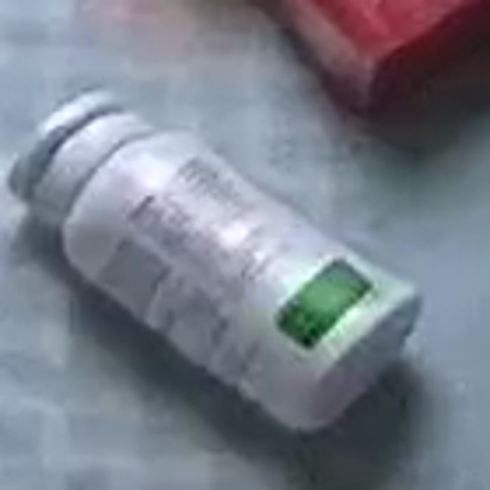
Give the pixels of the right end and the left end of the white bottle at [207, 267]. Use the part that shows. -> [381, 397] and [37, 131]
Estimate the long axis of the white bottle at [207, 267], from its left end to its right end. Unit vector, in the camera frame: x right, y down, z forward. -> (0.72, 0.61, -0.32)
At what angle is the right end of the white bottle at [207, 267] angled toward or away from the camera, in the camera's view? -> toward the camera by 19 degrees
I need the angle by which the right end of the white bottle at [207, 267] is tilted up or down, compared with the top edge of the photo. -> down by 38 degrees
